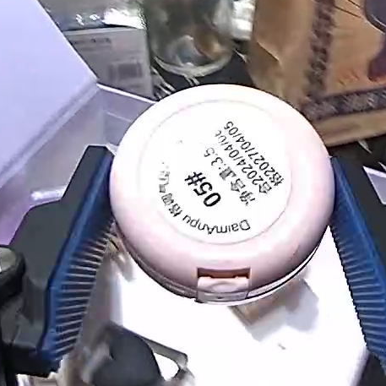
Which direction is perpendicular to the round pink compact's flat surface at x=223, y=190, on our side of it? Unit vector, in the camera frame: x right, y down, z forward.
(0.00, -0.39, -0.92)
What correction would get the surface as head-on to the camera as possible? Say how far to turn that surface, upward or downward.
turn it down by 23 deg
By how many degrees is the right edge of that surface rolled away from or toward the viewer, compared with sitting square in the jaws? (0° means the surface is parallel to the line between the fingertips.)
away by 1 deg
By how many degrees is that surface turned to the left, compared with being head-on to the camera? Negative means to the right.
-3
